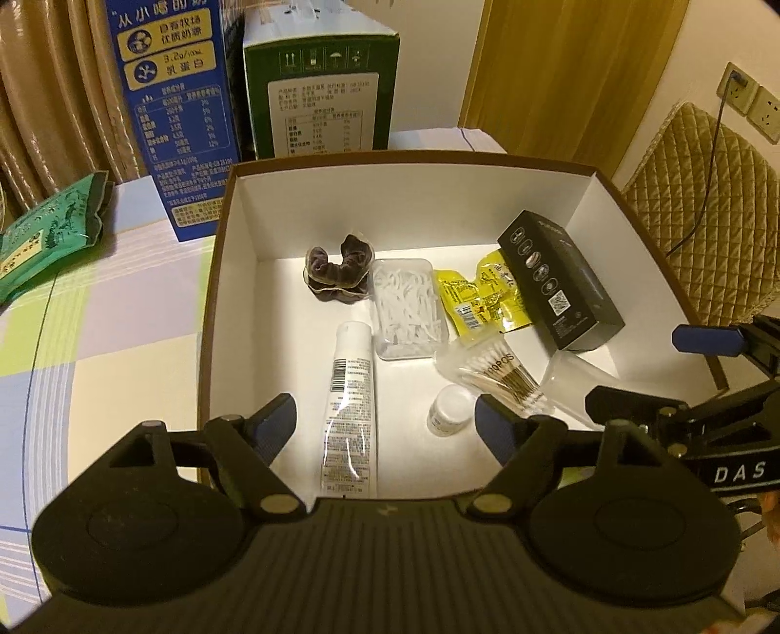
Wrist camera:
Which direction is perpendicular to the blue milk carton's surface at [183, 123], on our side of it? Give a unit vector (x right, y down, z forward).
x=0.27, y=0.83, z=-0.49
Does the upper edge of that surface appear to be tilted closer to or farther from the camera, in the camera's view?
closer
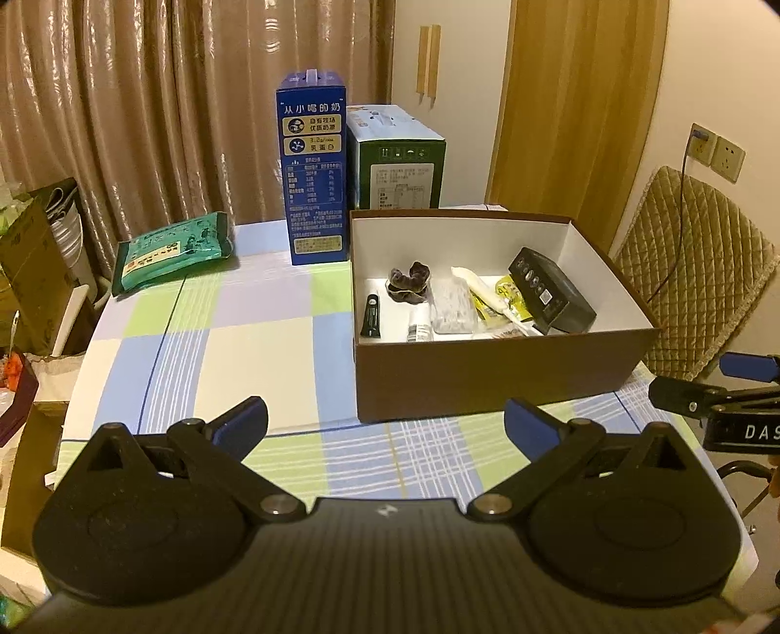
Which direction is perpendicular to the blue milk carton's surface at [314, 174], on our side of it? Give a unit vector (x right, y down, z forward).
x=0.19, y=0.68, z=-0.70
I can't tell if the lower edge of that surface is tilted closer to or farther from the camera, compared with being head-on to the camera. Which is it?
farther
